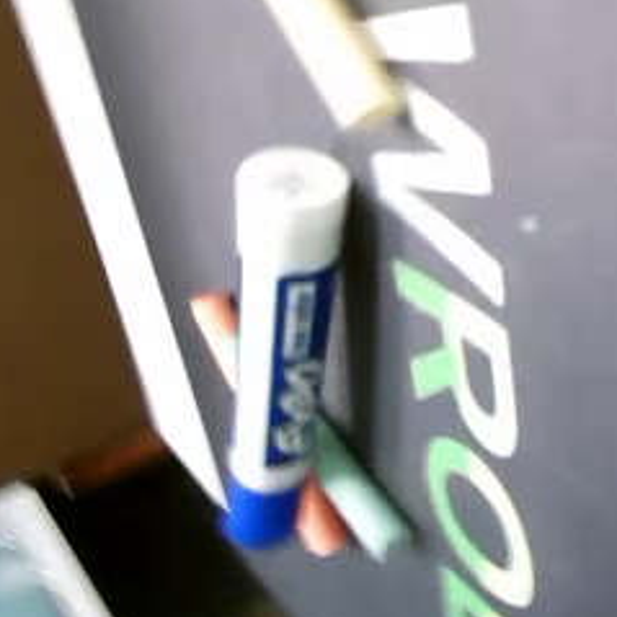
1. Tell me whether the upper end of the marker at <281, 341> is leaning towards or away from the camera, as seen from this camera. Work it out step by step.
Ends: upper <295, 147>; lower <267, 544>
Axis, lower to upper (right, down, forward): x=0.05, y=-0.70, z=-0.71
Result: Towards
